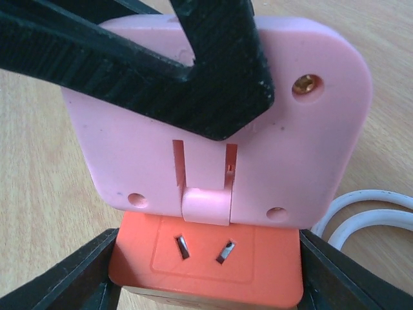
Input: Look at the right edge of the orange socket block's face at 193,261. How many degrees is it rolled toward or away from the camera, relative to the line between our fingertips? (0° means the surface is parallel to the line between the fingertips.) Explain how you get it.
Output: Normal (right, down, forward): (-0.10, -0.47, -0.88)
Line between the fingertips: (1.00, 0.00, 0.00)
Result: 6 deg toward
